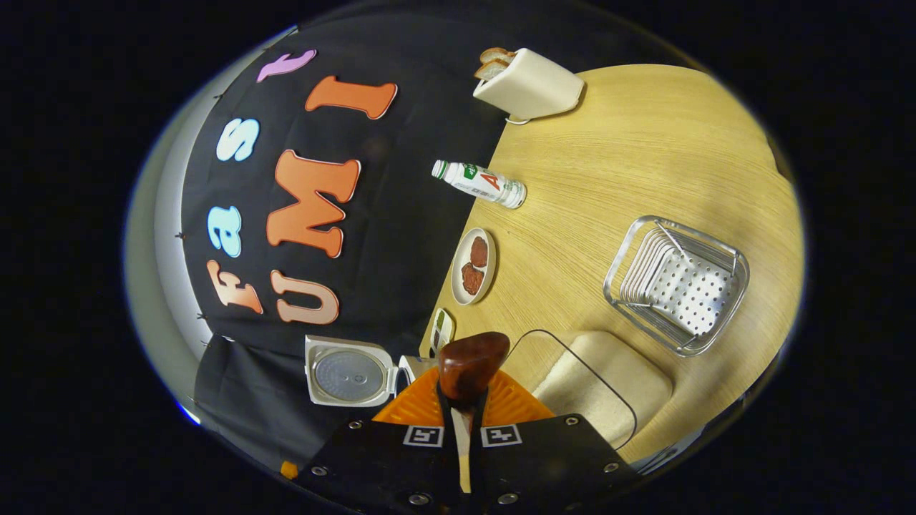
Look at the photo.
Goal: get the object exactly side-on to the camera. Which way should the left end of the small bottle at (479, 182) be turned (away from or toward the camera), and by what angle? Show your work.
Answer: Ends: left (433, 167); right (524, 200)
Axis, right to left (right, down, forward): [-0.92, -0.29, -0.26]
Result: Turn it away from the camera by 13°.
